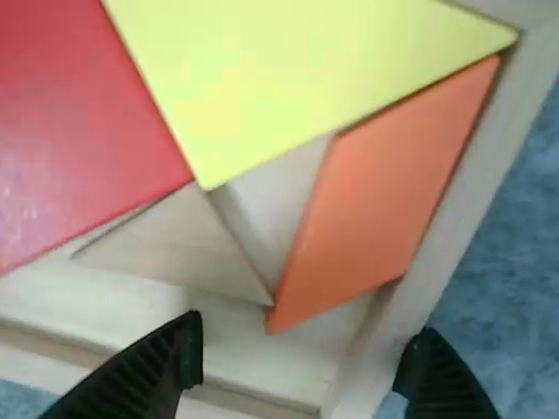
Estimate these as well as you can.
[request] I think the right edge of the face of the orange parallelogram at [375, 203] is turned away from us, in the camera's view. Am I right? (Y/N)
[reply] Y
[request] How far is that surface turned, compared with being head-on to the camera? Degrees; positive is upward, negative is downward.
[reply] -14
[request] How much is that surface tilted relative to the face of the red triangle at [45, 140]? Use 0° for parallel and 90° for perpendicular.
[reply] 1°
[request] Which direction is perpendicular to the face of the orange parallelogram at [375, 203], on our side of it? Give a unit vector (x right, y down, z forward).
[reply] [0.08, 0.24, -0.97]
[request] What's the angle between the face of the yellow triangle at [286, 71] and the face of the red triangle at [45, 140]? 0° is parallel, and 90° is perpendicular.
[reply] 3°
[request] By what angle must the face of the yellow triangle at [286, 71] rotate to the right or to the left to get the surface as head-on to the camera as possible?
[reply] turn it 6° left
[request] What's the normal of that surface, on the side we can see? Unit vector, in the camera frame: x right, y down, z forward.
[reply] [0.10, 0.24, -0.96]
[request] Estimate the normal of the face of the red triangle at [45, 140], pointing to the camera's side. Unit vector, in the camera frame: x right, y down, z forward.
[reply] [0.06, 0.23, -0.97]
